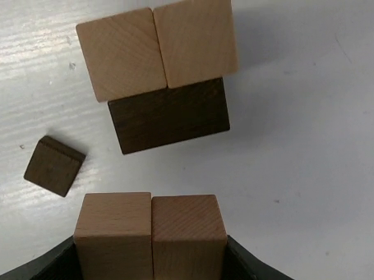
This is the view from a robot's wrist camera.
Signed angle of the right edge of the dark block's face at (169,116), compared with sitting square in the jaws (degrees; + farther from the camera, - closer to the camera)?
1
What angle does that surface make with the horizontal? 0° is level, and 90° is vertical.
1 degree.
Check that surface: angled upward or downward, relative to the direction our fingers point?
Up.
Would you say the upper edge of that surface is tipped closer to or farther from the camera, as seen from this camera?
Closer.
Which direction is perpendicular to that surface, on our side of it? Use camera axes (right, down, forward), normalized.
x=0.07, y=0.25, z=-0.97
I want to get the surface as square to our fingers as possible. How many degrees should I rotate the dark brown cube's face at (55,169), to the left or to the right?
Turn it left by 2 degrees.
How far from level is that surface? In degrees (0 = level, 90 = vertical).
0 degrees.
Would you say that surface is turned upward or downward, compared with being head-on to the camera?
Down.
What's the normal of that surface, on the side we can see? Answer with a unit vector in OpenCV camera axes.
x=0.08, y=0.24, z=-0.97
